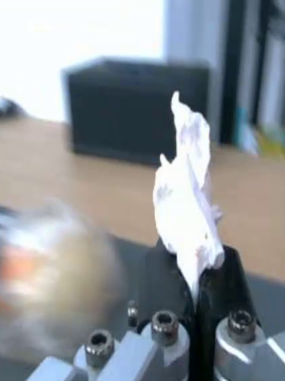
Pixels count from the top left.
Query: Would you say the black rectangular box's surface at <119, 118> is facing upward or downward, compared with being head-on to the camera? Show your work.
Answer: Normal (right, down, forward): (-0.44, 0.44, -0.78)
Result: Down
